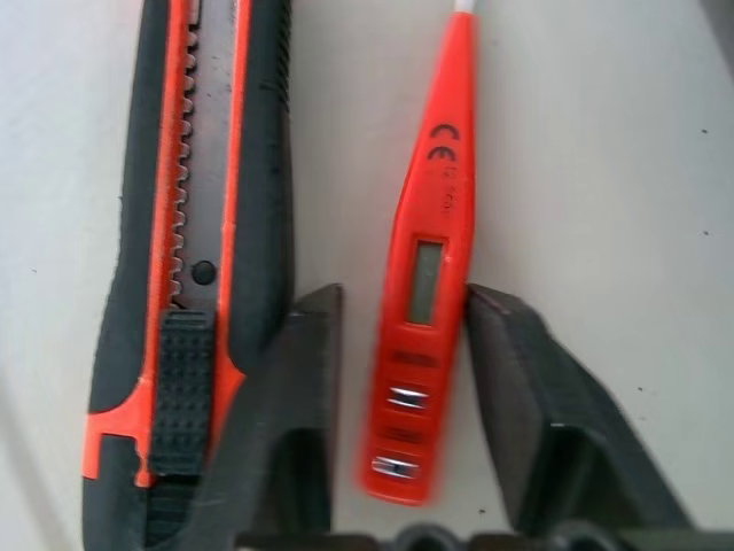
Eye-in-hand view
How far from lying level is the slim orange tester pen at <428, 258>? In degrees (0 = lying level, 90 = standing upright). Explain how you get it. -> Ends: lower <391, 501>; upper <467, 0>
Axis, upper to lower (right, down, forward): x=-0.15, y=0.99, z=0.01
Up: x=0.01, y=-0.01, z=-1.00
Result: 1°
